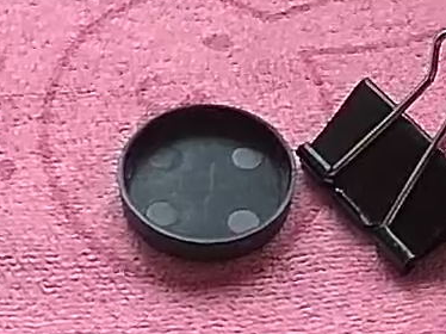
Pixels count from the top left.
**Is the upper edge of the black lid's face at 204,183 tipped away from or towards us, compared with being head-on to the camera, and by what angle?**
Away from us by 35 deg.

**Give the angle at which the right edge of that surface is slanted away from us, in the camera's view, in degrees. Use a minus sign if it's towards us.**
2

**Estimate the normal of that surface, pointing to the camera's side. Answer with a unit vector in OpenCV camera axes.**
x=0.05, y=-0.58, z=-0.81

